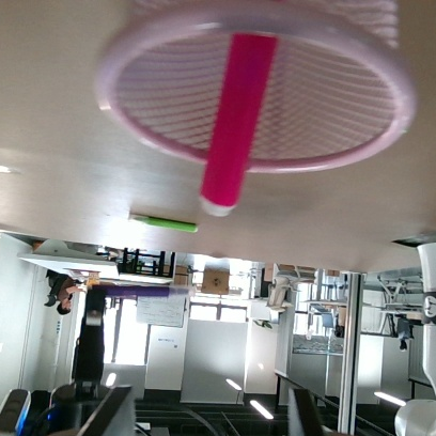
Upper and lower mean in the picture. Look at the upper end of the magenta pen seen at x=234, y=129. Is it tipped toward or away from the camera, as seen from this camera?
Toward.
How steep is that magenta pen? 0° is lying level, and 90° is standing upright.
53 deg.
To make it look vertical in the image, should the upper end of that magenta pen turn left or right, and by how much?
Turn it left by 13 deg.
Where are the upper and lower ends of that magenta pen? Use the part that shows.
x=256, y=32 and x=214, y=216
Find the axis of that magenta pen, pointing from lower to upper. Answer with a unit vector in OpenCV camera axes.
[0.21, -0.89, -0.41]
